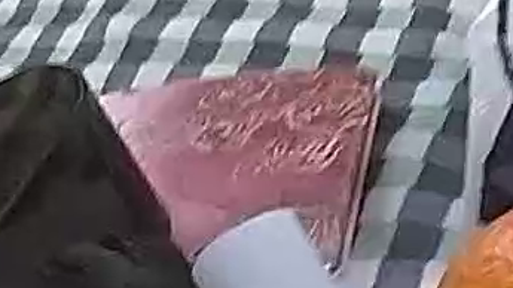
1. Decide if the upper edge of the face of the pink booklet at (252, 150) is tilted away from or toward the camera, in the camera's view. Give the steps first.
Normal (right, down, forward): x=-0.20, y=-0.76, z=-0.62
Result: away from the camera
